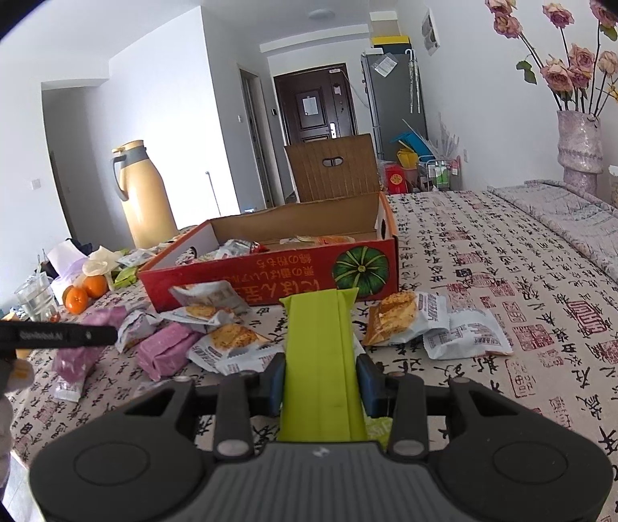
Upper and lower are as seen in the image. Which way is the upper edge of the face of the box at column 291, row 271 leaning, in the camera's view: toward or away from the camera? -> Toward the camera
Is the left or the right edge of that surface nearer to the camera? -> The right edge
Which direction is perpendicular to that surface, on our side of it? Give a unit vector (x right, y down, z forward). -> (-0.14, 0.46, -0.87)
